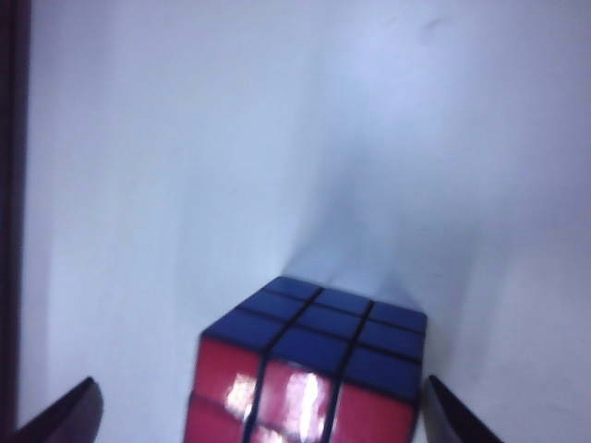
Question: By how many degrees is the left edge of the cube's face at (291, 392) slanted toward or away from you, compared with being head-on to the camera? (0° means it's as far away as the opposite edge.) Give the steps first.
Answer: Normal (right, down, forward): (-0.36, 0.09, -0.93)
Result: 24 deg away

